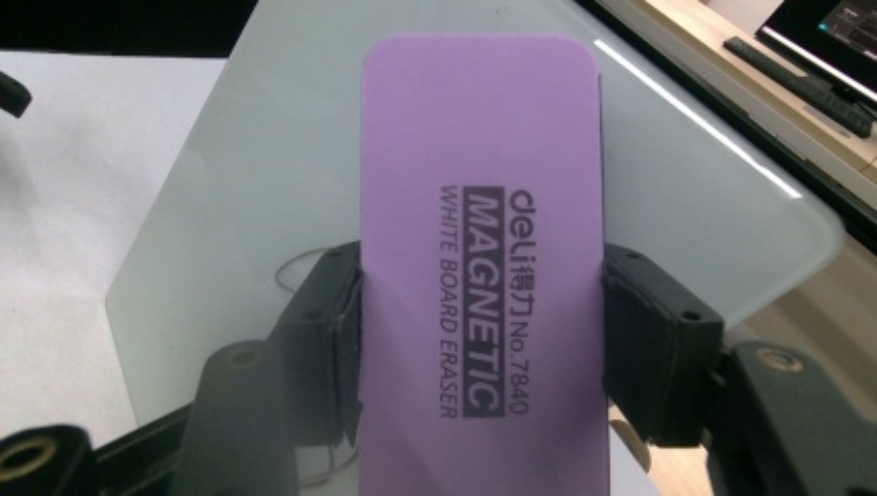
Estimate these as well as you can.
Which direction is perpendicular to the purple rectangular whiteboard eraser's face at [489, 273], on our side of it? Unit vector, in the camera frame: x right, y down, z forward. x=-0.04, y=-0.03, z=-1.00
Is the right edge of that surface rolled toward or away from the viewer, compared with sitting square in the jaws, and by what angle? toward the viewer by 3°
